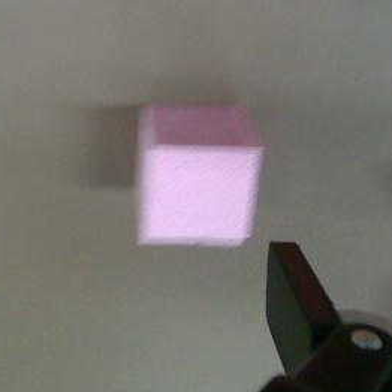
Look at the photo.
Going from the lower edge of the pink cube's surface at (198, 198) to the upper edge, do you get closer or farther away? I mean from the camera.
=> closer
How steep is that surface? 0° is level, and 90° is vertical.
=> 1°
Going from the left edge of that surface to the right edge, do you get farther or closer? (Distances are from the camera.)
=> farther
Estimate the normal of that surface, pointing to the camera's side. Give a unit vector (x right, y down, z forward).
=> (0.15, 0.51, -0.85)
